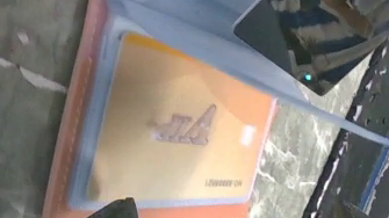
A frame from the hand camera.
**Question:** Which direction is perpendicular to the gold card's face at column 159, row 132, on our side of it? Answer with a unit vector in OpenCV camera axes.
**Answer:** [0.64, 0.23, -0.73]

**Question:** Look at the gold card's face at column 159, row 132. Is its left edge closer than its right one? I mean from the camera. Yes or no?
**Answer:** Yes

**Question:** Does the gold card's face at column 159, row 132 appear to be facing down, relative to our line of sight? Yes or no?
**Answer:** Yes

